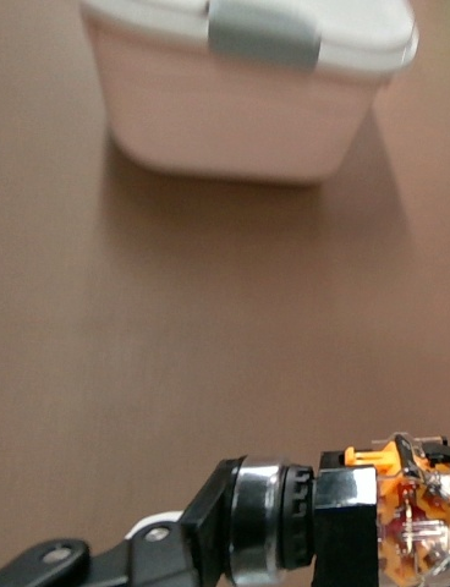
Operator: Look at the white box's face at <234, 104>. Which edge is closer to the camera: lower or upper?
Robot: The upper edge.
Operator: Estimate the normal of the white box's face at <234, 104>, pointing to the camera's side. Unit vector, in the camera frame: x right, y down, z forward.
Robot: [0.02, 0.94, -0.33]
